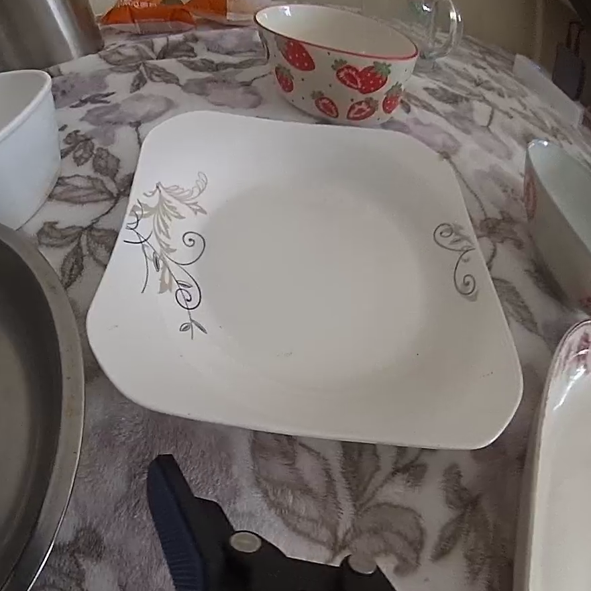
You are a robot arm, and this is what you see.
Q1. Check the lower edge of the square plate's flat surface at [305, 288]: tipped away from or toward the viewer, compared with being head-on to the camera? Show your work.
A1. Normal (right, down, forward): x=0.15, y=-0.59, z=-0.80
Result: toward the viewer

